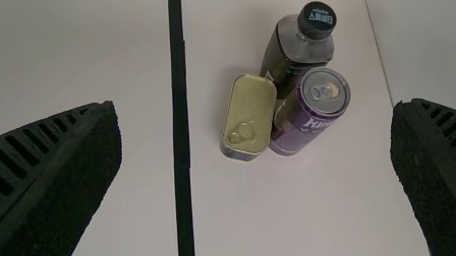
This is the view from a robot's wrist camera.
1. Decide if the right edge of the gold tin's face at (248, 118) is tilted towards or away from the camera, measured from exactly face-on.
Away from the camera.
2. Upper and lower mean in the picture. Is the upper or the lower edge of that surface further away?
The upper edge.
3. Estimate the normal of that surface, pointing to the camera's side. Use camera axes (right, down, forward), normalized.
[0.11, -0.29, -0.95]
